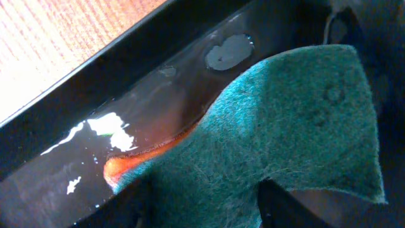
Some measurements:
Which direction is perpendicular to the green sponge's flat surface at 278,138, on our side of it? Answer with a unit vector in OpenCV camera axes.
[0.03, 0.05, -1.00]

